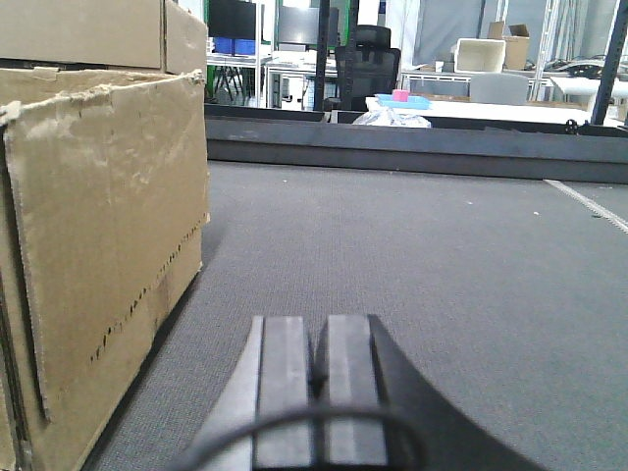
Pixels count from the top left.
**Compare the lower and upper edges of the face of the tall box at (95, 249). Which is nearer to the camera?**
upper

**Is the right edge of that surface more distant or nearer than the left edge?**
more distant

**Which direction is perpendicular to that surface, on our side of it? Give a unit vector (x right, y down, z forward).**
x=1.00, y=0.08, z=-0.01

